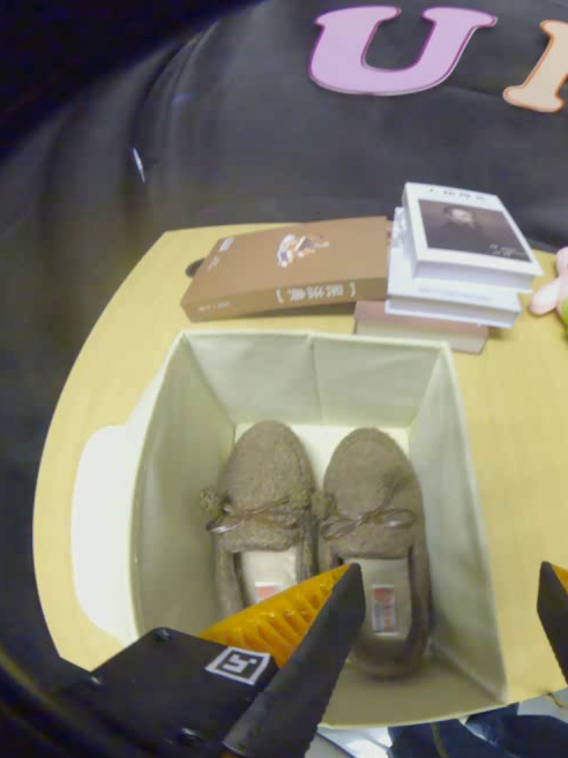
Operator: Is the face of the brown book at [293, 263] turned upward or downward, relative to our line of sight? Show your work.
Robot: Normal (right, down, forward): (-0.28, -0.57, -0.77)
Result: Up
